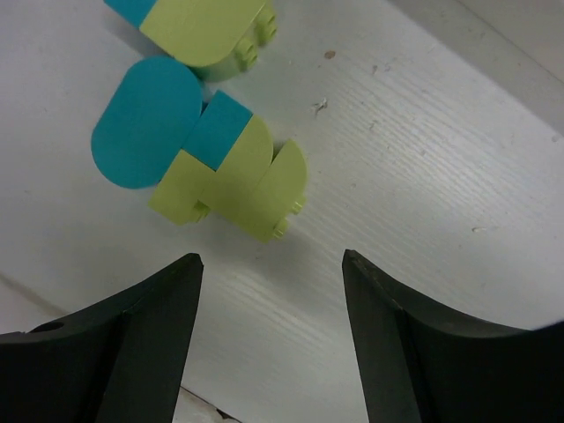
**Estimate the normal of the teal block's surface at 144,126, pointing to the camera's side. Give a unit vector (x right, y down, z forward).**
[-0.01, 0.15, -0.99]

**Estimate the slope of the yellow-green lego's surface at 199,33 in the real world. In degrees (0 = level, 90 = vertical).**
1°

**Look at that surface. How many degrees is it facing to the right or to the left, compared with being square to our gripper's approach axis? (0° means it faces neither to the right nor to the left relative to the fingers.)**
right by 1°

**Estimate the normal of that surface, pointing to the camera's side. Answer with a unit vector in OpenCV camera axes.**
[0.00, 0.17, -0.99]

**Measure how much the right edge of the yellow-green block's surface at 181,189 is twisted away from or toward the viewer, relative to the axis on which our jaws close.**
away by 1°

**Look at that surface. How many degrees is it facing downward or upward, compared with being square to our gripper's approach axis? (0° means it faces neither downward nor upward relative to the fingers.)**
up by 39°

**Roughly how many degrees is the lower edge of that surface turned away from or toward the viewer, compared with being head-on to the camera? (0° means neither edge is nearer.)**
away by 7°

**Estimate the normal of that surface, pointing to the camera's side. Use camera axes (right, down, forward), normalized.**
[0.01, 0.19, -0.98]

